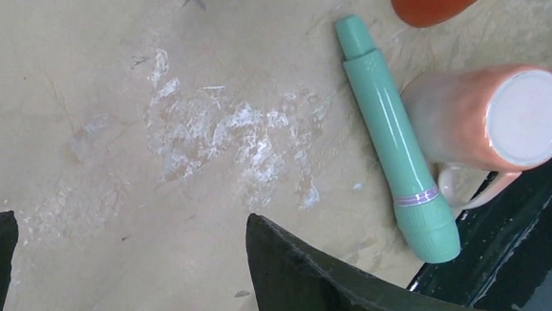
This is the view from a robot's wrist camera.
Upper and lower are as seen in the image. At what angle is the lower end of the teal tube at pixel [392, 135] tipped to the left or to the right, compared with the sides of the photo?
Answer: to the right by 21 degrees
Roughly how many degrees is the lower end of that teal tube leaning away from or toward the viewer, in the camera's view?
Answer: away from the viewer by 14 degrees
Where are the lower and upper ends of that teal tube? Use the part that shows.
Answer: [440, 262] and [346, 17]
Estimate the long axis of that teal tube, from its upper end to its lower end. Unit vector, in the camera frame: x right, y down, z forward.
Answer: [0.36, 0.92, 0.18]
